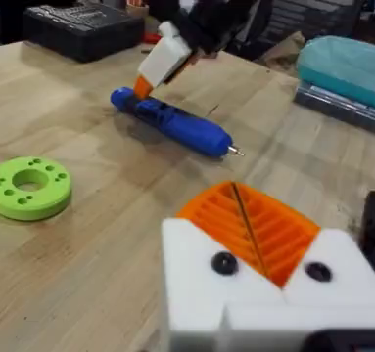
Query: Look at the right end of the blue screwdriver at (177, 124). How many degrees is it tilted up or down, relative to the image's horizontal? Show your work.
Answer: Ends: right (243, 154); left (111, 94)
Result: 24° down
